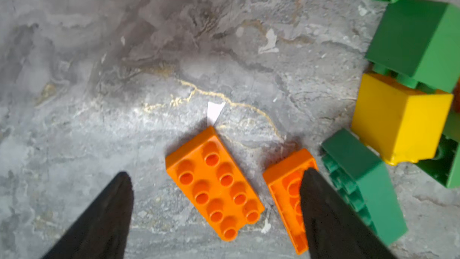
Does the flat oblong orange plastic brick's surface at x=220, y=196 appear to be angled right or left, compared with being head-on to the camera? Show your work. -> Normal (right, down, forward): x=0.32, y=0.49, z=-0.81
Result: Right
